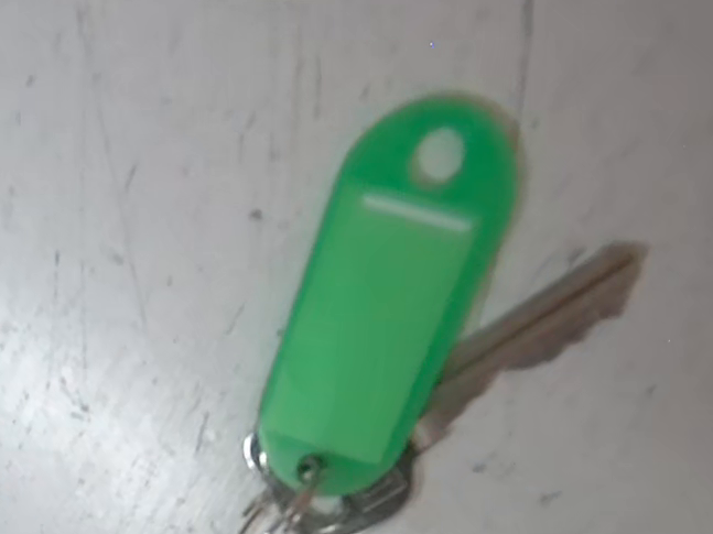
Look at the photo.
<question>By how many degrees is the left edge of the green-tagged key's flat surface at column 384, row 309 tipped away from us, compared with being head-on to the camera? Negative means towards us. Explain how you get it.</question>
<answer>Normal (right, down, forward): (0.04, 0.04, -1.00)
Result: -4</answer>
